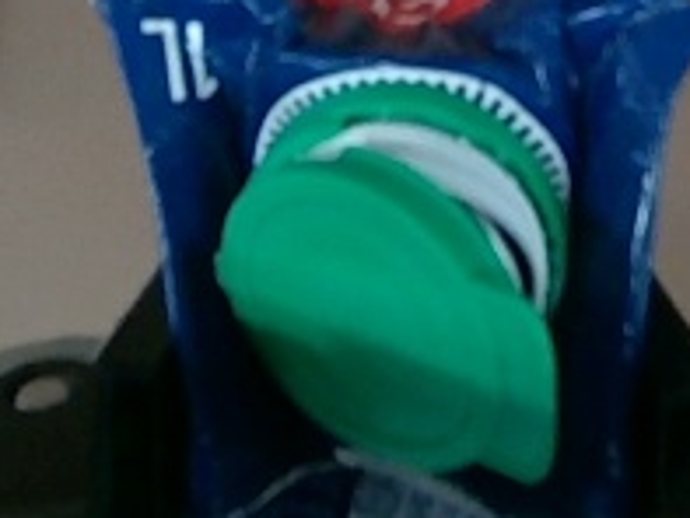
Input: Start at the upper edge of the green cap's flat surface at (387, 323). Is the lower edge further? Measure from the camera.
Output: yep
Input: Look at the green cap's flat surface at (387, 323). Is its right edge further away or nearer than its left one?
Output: nearer
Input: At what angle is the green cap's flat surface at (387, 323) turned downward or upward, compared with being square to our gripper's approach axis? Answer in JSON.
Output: {"direction": "down", "degrees": 7}
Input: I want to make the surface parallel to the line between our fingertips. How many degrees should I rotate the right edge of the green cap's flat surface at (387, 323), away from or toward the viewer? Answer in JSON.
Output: {"turn": "away", "degrees": 15}
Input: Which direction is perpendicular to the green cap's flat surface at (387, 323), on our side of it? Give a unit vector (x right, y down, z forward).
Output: (-0.35, 0.51, -0.78)
